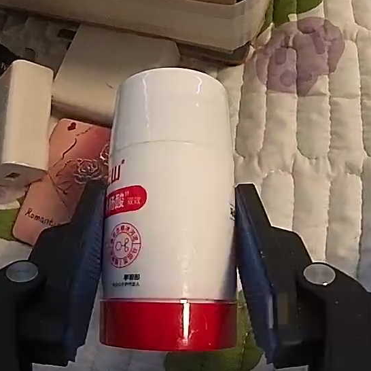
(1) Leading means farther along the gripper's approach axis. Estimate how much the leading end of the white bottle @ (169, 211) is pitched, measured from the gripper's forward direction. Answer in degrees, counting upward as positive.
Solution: 43
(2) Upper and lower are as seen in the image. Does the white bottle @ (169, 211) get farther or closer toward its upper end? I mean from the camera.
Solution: Farther.
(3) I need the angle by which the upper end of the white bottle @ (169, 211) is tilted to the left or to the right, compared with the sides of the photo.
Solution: 0 degrees.
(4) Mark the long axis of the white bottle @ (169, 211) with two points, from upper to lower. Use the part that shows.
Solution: (169, 68) and (169, 352)
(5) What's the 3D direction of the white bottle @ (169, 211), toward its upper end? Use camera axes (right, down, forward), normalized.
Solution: [-0.01, -0.95, 0.32]
